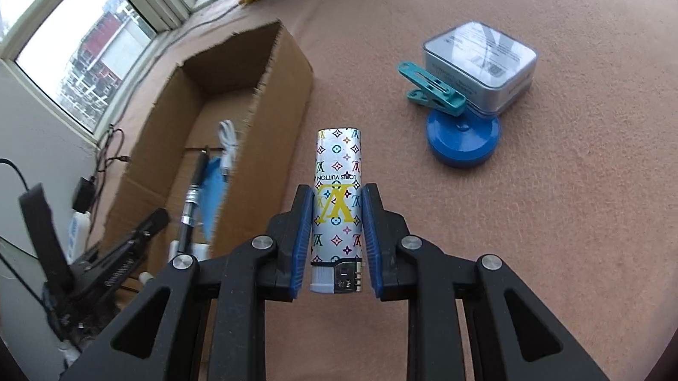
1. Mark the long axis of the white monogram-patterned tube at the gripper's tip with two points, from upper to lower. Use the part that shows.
(339, 127) and (335, 293)
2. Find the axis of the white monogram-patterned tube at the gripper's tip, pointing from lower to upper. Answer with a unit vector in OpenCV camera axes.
(0.02, -0.96, 0.27)
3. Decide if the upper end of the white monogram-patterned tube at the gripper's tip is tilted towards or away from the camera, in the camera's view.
Away.
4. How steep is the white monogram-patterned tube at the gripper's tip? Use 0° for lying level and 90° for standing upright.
5 degrees.
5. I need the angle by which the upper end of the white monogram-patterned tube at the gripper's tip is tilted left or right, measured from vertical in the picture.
Right by 2 degrees.
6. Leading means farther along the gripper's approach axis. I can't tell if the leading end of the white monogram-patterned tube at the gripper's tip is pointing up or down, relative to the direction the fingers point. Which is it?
Up.
